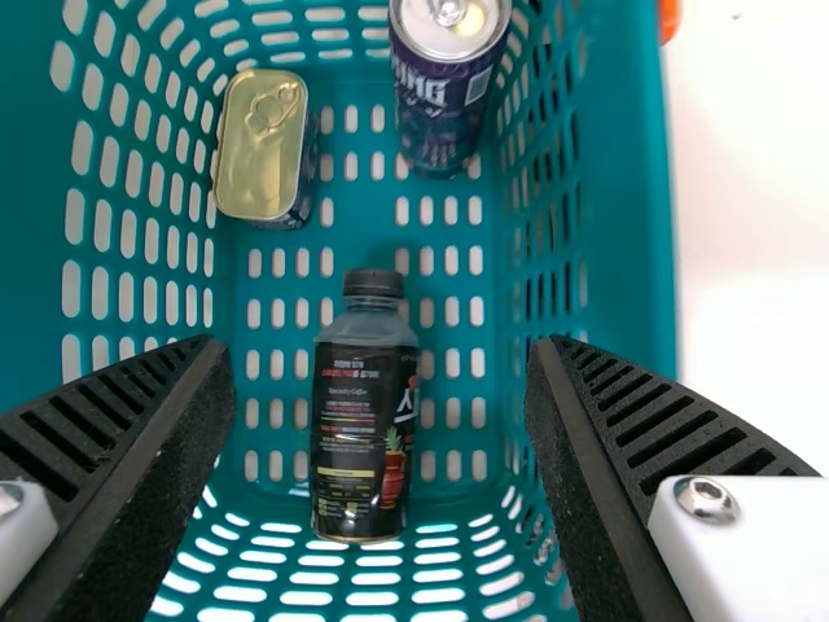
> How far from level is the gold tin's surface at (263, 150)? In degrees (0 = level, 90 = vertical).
1°
